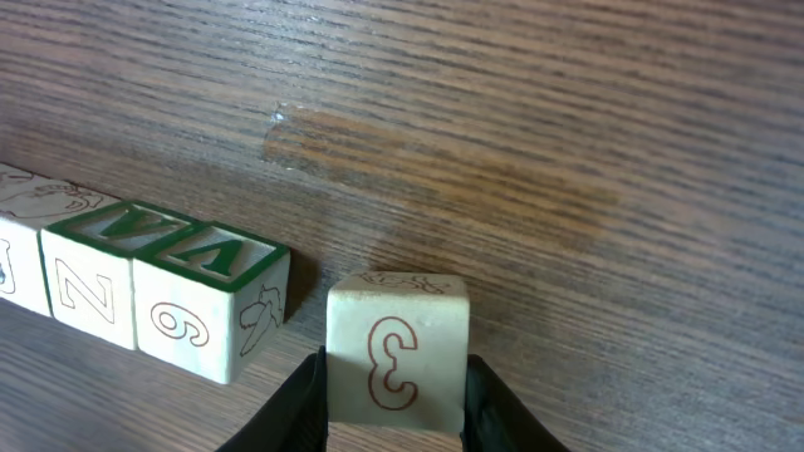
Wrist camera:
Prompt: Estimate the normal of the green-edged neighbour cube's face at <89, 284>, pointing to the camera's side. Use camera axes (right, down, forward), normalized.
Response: (-0.24, 0.33, -0.91)

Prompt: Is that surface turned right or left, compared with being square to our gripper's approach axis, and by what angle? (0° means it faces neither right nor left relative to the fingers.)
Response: Left by 14 degrees.

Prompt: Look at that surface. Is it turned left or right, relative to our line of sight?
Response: Left.

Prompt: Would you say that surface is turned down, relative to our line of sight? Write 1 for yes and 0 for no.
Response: 1

